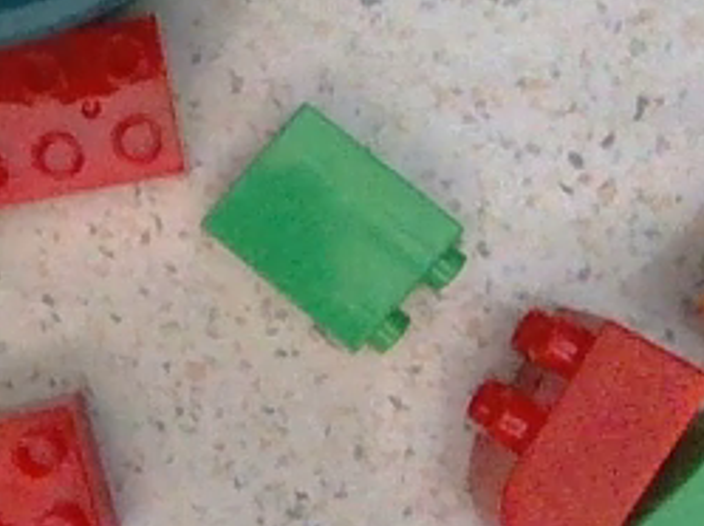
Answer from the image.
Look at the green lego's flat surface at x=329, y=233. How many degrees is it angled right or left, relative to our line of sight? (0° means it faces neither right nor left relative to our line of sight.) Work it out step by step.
Normal (right, down, forward): (0.06, 0.05, -1.00)
Result: 2° right
